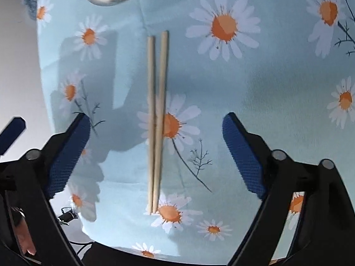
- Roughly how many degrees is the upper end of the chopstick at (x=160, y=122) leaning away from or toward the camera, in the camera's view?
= 20 degrees toward the camera
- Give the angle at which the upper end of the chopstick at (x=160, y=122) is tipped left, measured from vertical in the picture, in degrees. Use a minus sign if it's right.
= -3
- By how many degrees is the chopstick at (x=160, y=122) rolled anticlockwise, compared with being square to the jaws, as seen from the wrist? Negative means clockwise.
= -3
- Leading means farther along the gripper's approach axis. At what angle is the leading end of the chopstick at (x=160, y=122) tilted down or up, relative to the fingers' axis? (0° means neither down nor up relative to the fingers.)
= 74 degrees up
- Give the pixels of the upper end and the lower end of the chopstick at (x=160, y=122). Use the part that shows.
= (x=164, y=31) and (x=154, y=213)
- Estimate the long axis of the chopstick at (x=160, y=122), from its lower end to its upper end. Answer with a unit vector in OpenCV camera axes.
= (0.06, -0.95, -0.32)
